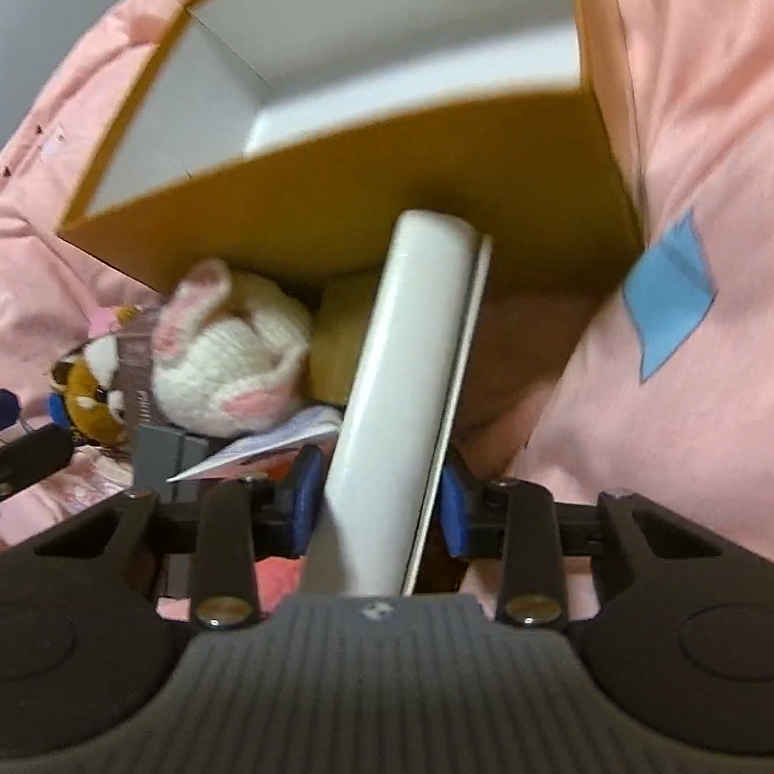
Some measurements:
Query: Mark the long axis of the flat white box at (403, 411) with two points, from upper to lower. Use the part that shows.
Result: (451, 216) and (350, 603)
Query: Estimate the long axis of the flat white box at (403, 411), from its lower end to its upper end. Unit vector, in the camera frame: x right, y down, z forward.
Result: [0.25, -0.93, 0.28]
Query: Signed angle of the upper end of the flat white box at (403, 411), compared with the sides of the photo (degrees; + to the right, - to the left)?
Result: 15
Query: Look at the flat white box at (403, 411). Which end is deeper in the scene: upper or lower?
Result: The upper end
